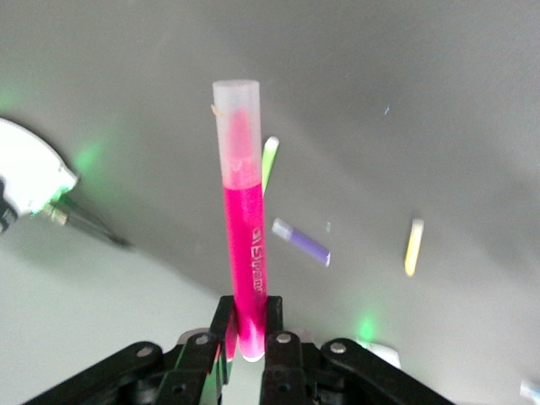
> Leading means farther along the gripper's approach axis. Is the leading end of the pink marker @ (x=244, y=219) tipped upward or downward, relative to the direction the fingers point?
down
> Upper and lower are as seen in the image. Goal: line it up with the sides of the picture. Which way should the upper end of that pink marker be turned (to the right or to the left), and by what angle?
turn it right by 5°
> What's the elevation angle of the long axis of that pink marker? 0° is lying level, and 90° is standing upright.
22°
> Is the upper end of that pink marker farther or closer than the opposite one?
closer
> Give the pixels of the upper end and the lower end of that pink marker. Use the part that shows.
(x=233, y=80) and (x=256, y=360)
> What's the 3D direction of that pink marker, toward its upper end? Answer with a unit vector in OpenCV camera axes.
x=-0.03, y=-0.88, z=-0.48
